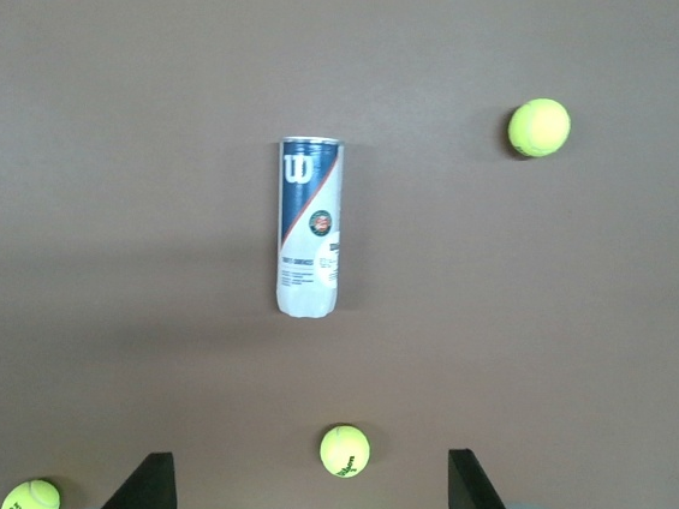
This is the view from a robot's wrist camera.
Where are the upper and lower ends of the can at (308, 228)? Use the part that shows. (314, 136) and (302, 316)
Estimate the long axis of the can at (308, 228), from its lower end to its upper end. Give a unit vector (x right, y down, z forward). [0.08, -0.99, -0.14]
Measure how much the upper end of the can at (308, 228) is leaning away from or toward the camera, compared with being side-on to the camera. 6 degrees toward
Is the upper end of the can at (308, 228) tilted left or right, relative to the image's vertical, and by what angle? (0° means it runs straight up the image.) 4 degrees right
